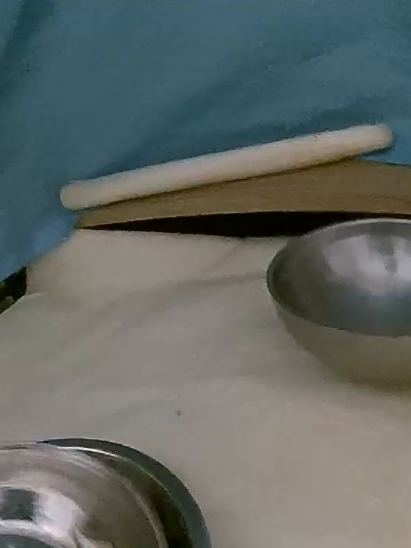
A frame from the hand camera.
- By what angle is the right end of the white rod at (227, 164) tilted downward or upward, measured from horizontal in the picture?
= 11 degrees up.
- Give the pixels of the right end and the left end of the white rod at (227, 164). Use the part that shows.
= (394, 142) and (63, 206)
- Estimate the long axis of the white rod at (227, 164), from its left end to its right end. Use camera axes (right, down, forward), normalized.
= (0.96, -0.19, -0.18)
